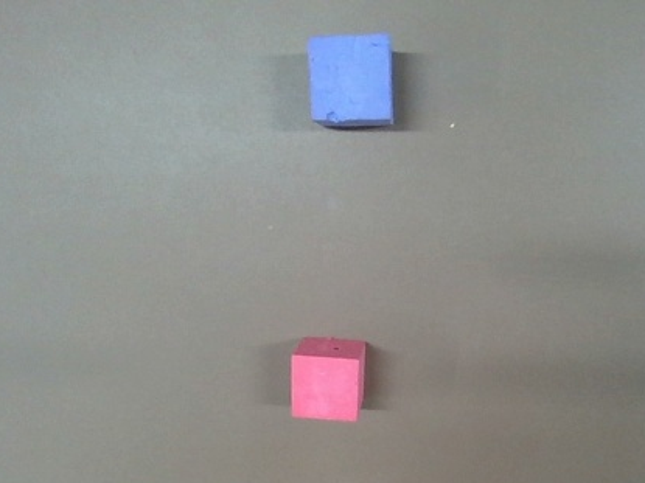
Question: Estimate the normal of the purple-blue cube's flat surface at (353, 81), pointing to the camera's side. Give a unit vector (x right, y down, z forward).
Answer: x=-0.14, y=0.05, z=-0.99

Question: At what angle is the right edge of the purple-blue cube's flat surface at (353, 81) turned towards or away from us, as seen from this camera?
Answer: 5 degrees towards

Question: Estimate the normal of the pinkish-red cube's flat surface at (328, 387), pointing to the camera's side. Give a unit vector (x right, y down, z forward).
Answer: x=-0.18, y=0.12, z=-0.98

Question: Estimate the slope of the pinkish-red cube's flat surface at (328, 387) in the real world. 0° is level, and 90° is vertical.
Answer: 2 degrees

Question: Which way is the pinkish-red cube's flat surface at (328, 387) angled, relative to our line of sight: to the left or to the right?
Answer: Left

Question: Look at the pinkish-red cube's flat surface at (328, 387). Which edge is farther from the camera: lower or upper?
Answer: Lower

